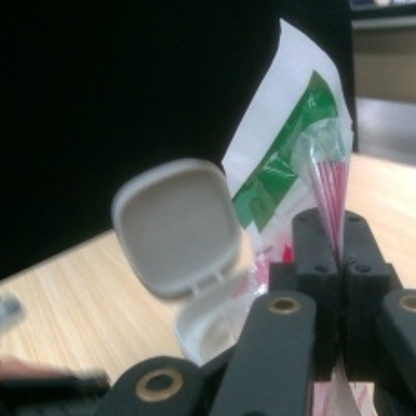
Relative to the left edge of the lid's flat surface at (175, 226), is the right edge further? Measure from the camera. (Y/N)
Y

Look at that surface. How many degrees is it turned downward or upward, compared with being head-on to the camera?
18 deg down

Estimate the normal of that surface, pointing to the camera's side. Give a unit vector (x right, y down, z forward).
(0.50, 0.24, -0.83)

